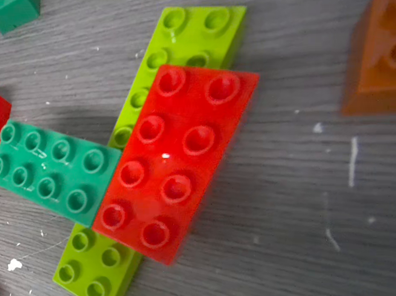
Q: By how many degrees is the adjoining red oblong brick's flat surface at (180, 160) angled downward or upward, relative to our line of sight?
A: up by 17°
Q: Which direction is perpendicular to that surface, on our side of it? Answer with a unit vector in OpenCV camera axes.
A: x=-0.04, y=-0.31, z=-0.95
